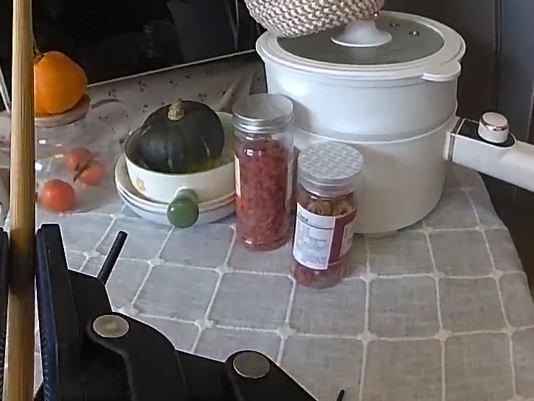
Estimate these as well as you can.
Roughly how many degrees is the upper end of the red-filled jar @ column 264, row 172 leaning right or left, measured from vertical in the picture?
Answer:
Left by 1°.
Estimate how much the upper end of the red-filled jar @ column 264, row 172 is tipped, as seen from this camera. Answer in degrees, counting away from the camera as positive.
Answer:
-30
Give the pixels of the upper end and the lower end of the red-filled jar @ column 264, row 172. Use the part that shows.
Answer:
column 261, row 94 and column 263, row 250
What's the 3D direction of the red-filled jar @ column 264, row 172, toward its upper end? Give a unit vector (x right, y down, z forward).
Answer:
(0.00, -0.85, -0.53)
